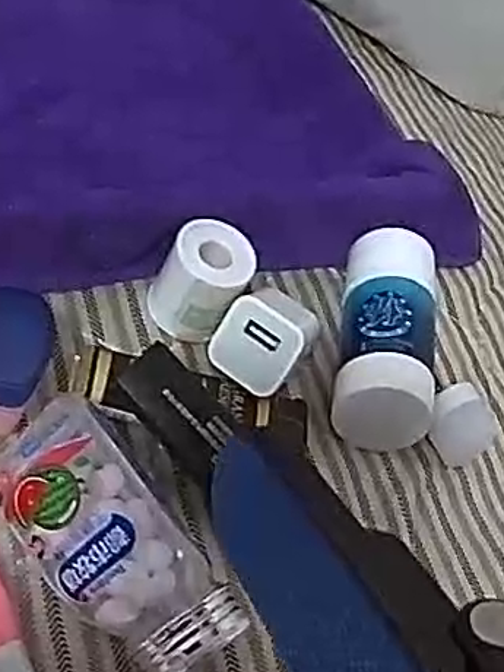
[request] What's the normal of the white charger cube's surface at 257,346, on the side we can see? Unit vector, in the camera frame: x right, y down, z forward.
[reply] [-0.26, 0.12, -0.96]
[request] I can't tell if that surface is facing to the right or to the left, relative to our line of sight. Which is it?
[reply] To the left
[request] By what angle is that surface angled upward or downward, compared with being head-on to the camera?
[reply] Downward by 8 degrees
